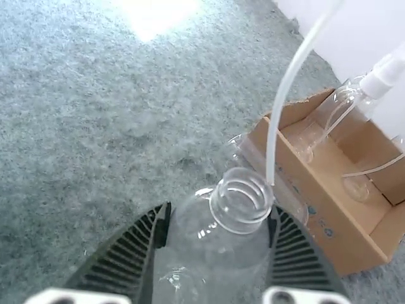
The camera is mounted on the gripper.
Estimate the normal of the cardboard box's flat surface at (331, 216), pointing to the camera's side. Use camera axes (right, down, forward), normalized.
(-0.73, 0.33, -0.59)
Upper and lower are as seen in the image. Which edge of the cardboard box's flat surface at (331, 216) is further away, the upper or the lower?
lower
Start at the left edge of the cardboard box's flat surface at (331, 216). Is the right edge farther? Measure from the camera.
no
